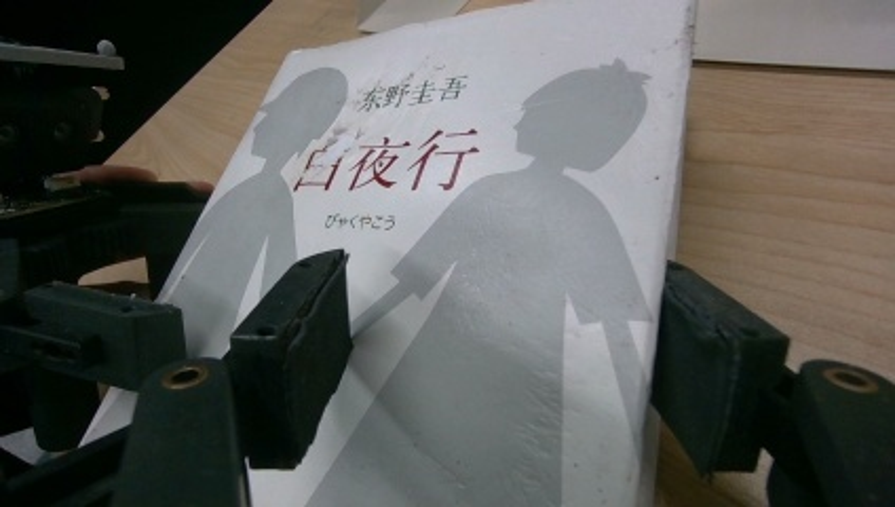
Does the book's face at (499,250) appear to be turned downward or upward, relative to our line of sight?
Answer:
Upward
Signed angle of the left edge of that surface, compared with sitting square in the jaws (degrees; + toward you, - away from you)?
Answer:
-26
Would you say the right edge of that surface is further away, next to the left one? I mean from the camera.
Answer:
No
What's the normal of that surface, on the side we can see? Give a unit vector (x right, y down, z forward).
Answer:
(-0.42, -0.46, -0.78)
